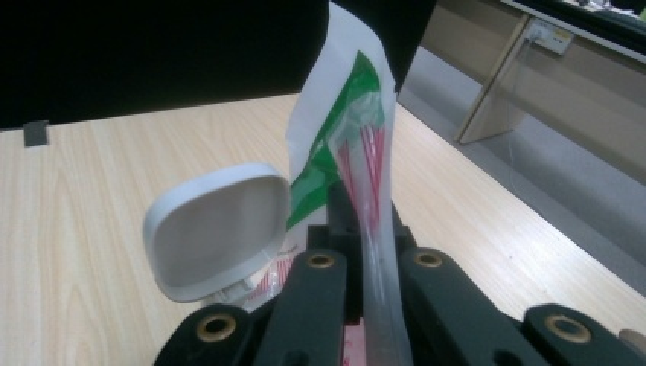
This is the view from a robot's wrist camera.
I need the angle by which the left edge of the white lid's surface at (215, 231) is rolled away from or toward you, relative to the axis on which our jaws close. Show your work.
Normal (right, down, forward): (0.62, 0.61, -0.49)
Line between the fingertips: (1.00, 0.01, 0.01)
Result: toward me by 38°
